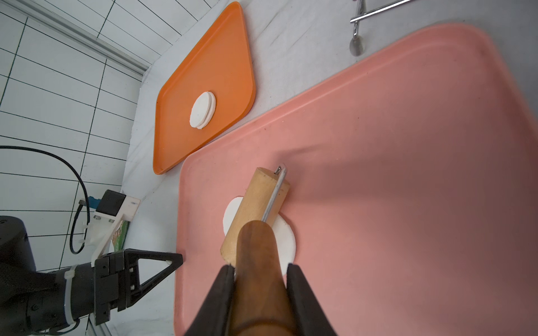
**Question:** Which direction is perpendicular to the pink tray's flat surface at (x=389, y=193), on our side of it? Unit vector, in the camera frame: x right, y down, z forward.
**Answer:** x=-0.59, y=-0.18, z=-0.79

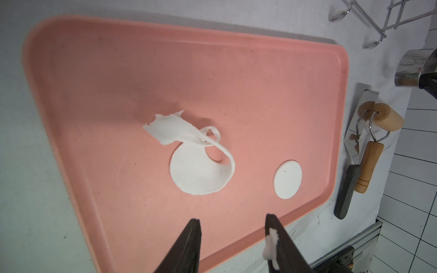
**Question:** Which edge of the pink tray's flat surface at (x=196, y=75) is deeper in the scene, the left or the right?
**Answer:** right

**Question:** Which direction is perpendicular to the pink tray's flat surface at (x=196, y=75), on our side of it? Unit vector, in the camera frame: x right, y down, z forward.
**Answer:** x=0.41, y=0.21, z=-0.89

